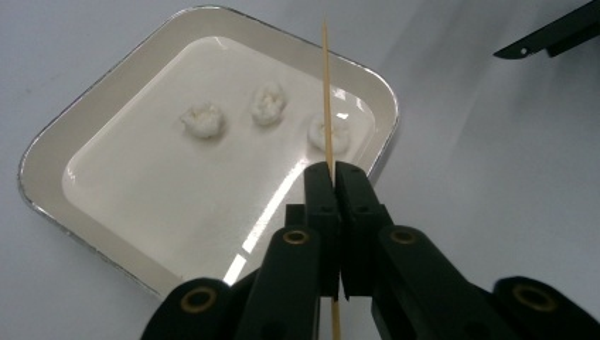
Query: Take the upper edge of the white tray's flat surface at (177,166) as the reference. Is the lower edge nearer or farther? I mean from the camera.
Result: Nearer
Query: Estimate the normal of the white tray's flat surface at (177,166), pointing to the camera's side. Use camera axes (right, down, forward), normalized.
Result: (0.02, -0.42, -0.91)
